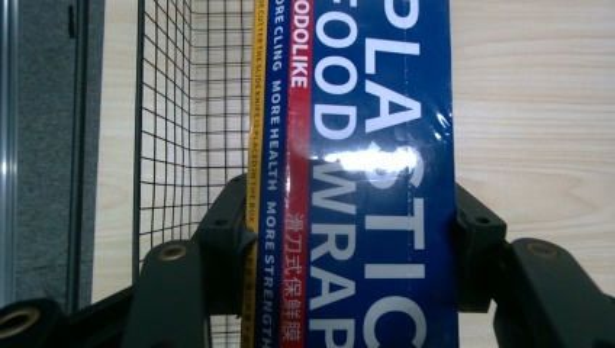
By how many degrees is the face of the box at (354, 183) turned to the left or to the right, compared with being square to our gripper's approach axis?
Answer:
to the right by 7°
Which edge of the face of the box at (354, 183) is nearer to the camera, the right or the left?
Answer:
the left edge
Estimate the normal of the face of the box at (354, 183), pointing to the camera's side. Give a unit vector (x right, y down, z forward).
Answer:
[0.10, -0.12, -0.99]
